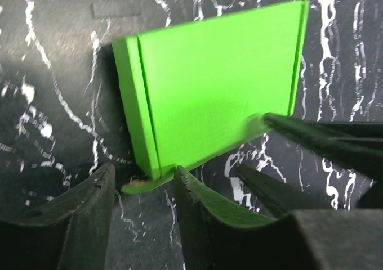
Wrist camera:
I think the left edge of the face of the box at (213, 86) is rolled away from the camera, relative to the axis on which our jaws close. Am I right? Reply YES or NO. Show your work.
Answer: Normal (right, down, forward): (0.60, 0.29, -0.74)
Line between the fingertips: (0.98, 0.00, 0.18)
Result: NO
